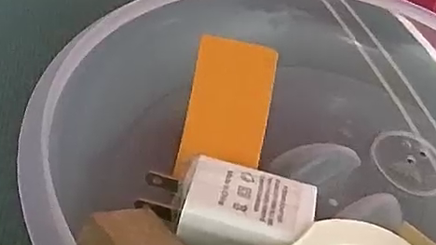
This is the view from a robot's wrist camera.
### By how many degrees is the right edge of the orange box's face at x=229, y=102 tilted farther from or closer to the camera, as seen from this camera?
farther from the camera by 3°

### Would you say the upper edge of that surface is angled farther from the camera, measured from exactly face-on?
yes

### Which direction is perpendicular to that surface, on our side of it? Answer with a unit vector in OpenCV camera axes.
(0.04, -0.14, -0.99)

